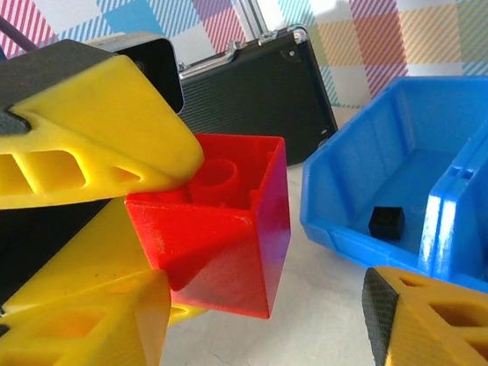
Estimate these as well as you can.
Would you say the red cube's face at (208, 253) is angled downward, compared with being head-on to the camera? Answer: yes
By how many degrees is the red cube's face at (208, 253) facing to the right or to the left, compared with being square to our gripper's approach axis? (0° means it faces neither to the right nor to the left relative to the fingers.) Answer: to the left by 12 degrees
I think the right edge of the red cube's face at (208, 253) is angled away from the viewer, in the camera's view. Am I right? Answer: no
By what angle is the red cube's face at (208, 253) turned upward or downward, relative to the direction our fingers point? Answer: downward by 7 degrees
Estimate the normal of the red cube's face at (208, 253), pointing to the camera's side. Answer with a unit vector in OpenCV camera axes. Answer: [-0.26, 0.60, -0.76]
